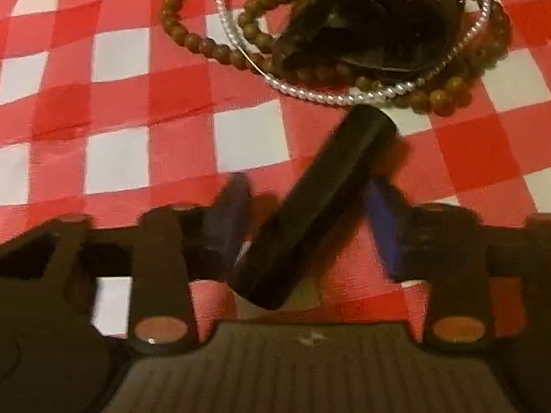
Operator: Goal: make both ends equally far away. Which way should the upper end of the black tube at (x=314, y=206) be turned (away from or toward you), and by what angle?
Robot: Turn it toward me by 15°.
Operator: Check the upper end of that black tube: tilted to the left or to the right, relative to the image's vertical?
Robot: Right.
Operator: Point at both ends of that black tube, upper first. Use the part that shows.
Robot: (x=379, y=109) and (x=247, y=300)
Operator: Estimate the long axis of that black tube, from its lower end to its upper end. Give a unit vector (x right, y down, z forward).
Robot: [0.57, -0.79, 0.21]
